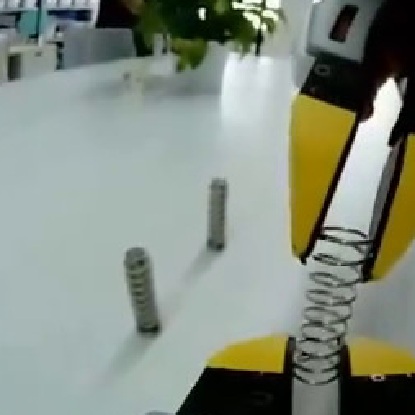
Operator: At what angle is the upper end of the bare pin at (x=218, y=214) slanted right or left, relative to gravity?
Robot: right by 2°
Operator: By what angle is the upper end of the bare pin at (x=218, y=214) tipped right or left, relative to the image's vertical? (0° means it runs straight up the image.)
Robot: right by 2°
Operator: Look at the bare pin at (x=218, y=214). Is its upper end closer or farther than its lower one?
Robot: closer
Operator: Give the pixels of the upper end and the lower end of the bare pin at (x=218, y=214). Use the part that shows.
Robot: (x=219, y=178) and (x=216, y=250)
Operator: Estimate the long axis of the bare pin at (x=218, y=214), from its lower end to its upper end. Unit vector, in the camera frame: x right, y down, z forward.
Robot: x=0.03, y=-0.88, z=-0.48
